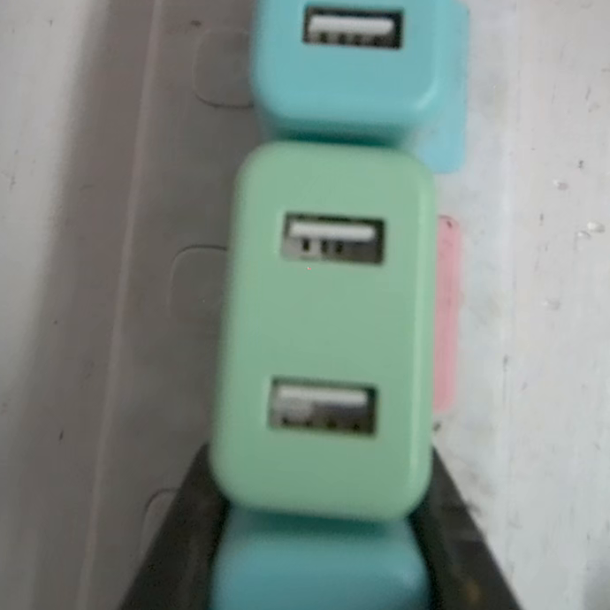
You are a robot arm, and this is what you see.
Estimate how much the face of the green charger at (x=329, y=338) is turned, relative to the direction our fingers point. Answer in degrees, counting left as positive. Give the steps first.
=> Normal (right, down, forward): (-0.08, 0.09, -0.99)
Fingers: (0.00, -0.67, 0.74)
Result: 5
